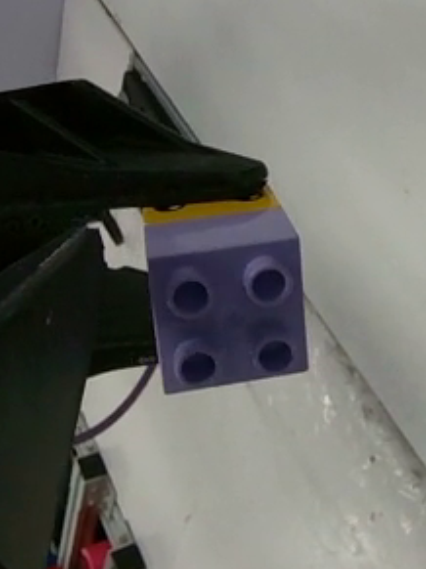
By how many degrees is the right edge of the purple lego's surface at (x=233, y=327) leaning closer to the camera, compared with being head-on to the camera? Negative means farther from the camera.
-4
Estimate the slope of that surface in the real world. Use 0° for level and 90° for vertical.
64°.
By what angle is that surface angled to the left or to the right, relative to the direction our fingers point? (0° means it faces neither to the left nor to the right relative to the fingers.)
9° right.
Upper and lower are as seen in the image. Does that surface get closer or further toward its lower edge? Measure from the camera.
Further.
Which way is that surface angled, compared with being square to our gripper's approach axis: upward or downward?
Up.
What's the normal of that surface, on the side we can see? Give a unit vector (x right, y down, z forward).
[0.03, 0.34, -0.94]
